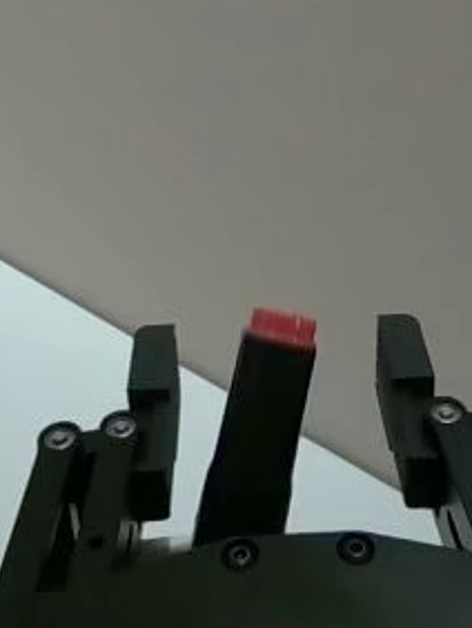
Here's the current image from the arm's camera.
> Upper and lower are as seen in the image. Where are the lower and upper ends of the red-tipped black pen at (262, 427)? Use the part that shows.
(238, 554) and (285, 311)
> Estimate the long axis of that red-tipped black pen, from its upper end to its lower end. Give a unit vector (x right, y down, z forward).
[-0.20, 0.98, 0.01]
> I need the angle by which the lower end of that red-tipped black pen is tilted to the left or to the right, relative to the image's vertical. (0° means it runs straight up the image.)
11 degrees left
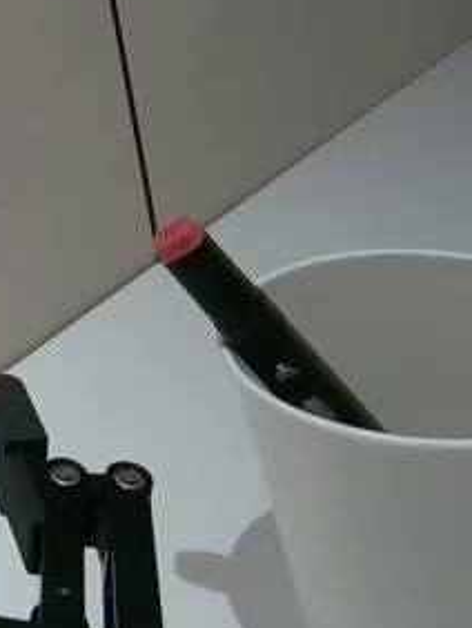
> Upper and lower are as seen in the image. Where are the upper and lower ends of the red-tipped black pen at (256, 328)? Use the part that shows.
(164, 228) and (361, 442)
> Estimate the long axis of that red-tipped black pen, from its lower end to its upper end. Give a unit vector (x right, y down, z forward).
[-0.57, -0.70, -0.43]
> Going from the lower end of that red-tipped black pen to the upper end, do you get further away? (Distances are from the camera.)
No
